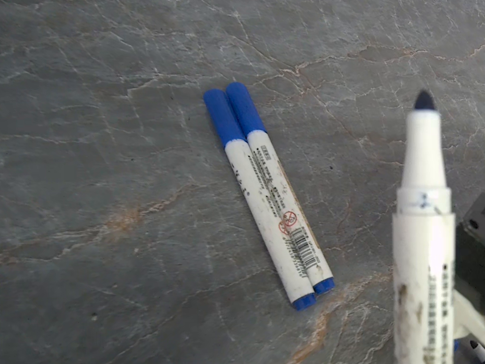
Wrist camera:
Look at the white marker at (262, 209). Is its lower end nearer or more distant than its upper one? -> nearer
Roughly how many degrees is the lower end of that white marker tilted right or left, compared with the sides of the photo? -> 24 degrees right
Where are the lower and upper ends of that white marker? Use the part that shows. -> (305, 307) and (210, 89)
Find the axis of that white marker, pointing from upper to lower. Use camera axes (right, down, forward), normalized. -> [0.31, 0.83, -0.47]
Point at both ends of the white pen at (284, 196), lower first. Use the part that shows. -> (327, 290) and (232, 82)
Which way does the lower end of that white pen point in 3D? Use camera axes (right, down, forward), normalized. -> [0.33, 0.82, -0.47]
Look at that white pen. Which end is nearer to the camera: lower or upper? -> the lower end
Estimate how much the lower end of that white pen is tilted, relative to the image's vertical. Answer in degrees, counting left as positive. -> -25
